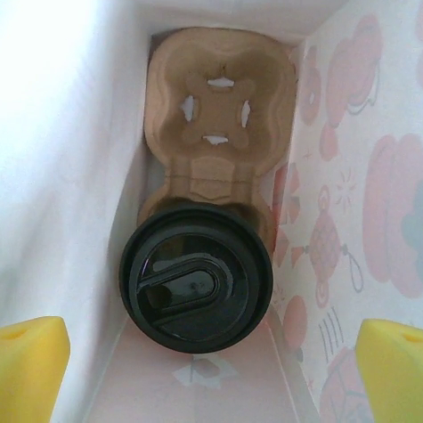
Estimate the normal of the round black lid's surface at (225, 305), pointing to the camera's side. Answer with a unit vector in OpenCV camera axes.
[0.01, 0.12, -0.99]
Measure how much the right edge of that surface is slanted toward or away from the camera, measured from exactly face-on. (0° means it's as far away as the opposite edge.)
3° away
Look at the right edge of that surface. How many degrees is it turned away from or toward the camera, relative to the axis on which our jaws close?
1° away
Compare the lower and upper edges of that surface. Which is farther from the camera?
lower
